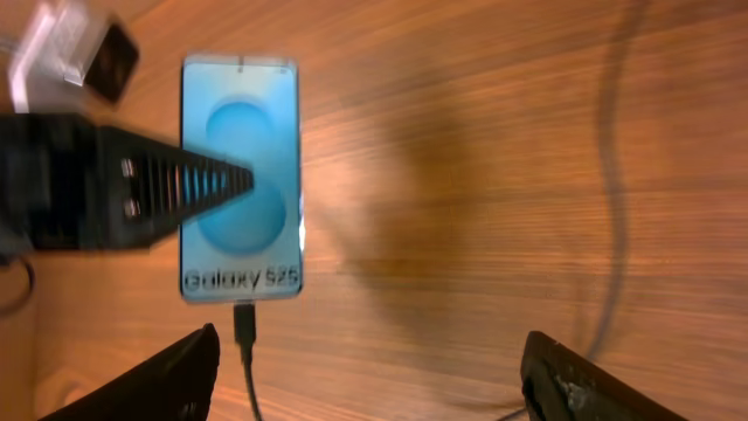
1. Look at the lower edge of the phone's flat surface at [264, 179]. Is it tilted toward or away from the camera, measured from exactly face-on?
toward
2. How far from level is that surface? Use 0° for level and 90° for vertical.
40°
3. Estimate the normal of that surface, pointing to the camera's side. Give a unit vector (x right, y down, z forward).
[0.16, -0.10, -0.98]
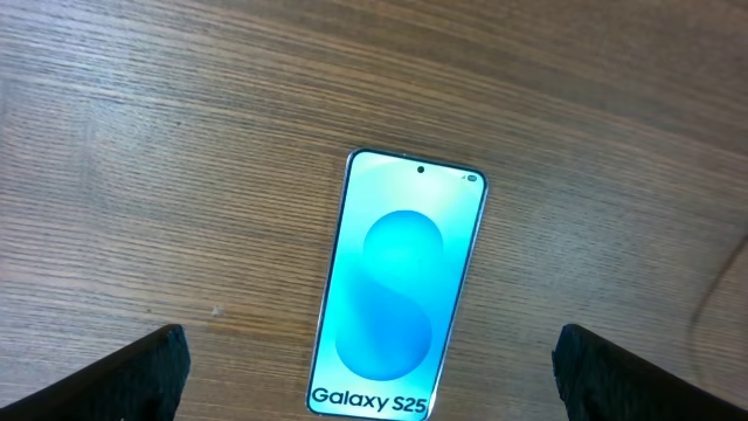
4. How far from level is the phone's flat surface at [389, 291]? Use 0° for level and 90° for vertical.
2°
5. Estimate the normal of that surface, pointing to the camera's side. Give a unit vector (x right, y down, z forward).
[0.09, 0.20, -0.98]
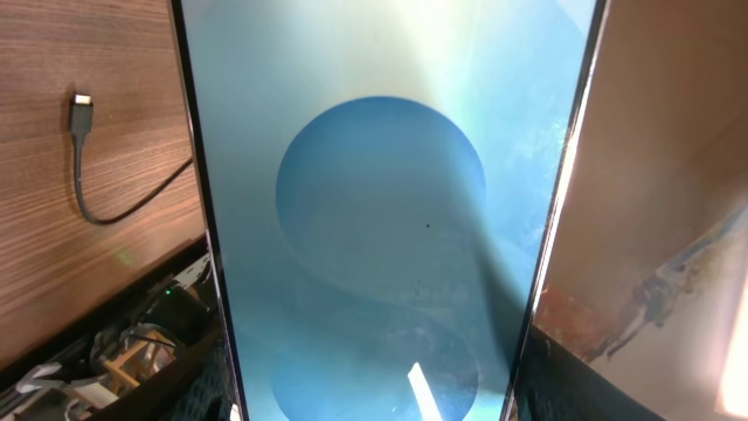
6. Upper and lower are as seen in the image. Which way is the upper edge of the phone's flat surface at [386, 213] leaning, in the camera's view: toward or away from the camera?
toward
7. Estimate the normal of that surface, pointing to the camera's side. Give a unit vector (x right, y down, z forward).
[-0.02, 0.37, -0.93]
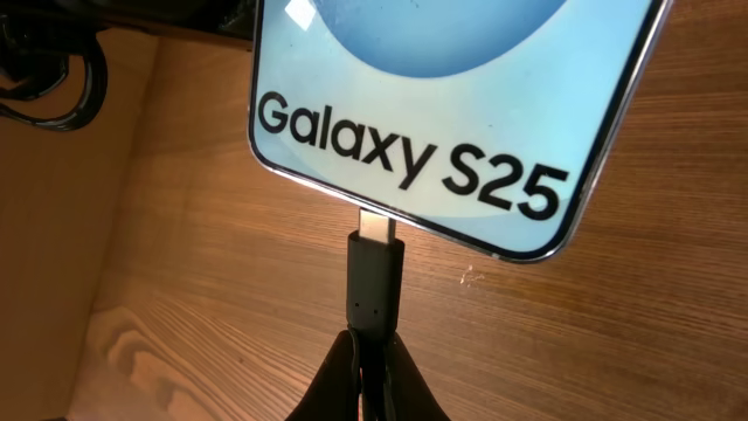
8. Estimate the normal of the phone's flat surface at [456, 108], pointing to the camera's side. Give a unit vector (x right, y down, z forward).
[-0.43, 0.15, -0.89]
